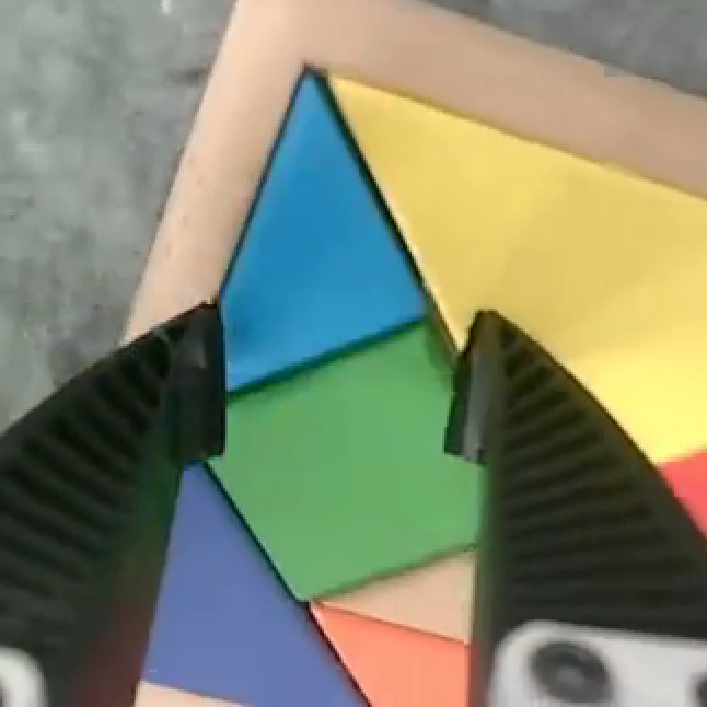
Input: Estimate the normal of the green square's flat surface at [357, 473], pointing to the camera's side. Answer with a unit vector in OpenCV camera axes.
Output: [0.02, 0.57, -0.82]
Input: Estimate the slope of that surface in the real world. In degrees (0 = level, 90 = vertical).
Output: 1°
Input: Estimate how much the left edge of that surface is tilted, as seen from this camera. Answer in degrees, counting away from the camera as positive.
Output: -1
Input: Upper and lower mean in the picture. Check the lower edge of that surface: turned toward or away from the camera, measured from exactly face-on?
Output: away from the camera
